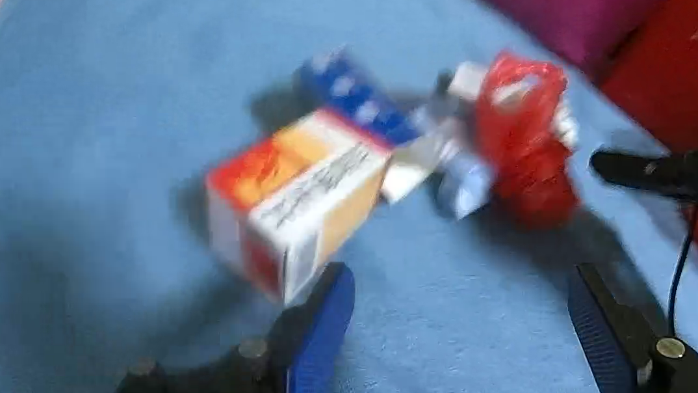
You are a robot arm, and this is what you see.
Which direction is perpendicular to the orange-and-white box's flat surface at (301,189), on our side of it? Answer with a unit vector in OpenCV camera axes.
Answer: (0.24, -0.61, -0.75)
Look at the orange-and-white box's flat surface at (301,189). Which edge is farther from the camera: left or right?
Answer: The right edge.
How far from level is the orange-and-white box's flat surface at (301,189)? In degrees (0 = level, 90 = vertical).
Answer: 0°.
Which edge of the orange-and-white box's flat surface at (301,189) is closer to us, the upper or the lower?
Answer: The lower edge.
